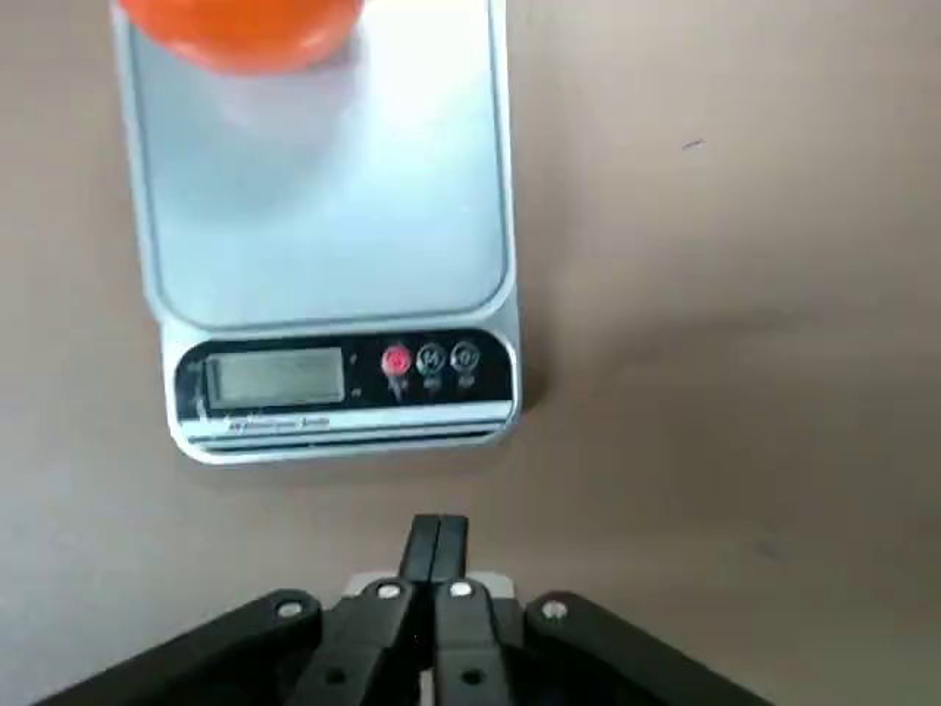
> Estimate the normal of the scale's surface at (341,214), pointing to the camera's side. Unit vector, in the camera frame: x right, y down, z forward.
(0.09, 0.06, -0.99)
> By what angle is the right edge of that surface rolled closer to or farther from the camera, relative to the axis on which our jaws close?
7 deg farther
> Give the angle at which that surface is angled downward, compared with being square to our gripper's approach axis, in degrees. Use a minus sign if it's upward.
-3
